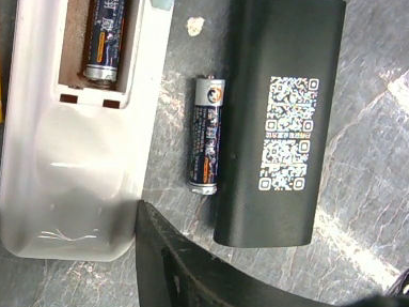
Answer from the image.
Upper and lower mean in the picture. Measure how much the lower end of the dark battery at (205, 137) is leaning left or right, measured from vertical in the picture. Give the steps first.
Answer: Ends: lower (200, 194); upper (210, 78)
Result: 5 degrees left
